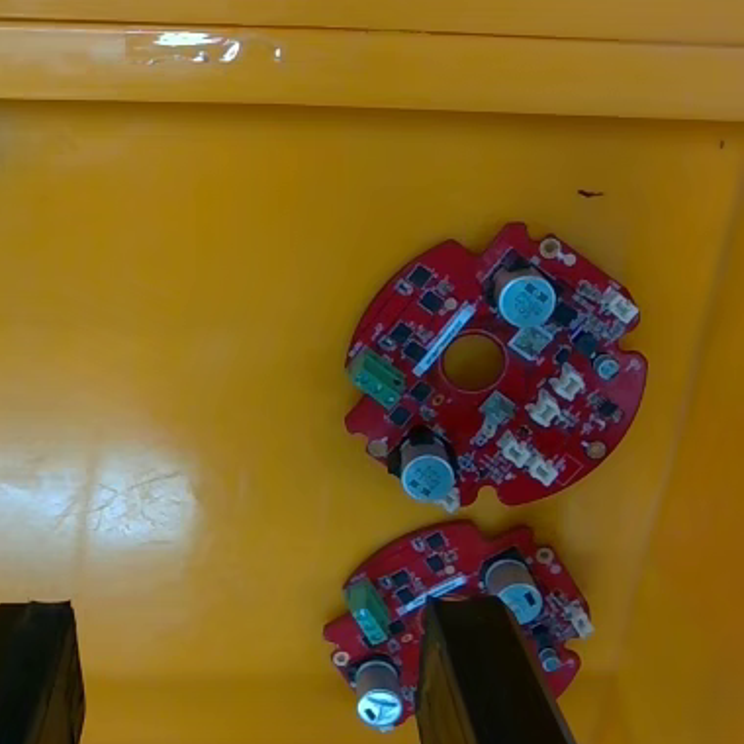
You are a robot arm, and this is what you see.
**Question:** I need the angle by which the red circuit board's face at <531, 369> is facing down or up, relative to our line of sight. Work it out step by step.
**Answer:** Normal (right, down, forward): x=0.03, y=0.39, z=-0.92
Result: Down by 23 deg.

